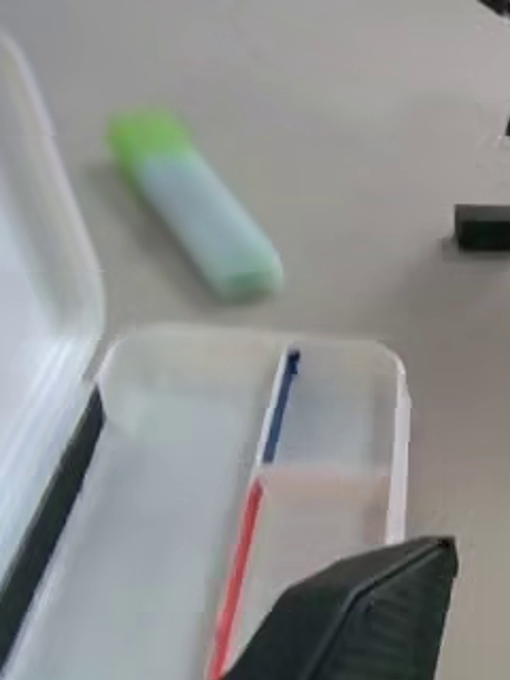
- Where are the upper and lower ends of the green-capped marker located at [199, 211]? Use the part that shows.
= [123, 112] and [265, 298]
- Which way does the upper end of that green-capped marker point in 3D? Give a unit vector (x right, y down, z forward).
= (-0.40, -0.61, 0.69)
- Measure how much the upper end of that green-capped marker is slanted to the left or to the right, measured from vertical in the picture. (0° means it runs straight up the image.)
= to the left by 37°
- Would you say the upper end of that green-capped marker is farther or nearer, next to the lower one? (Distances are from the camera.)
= farther
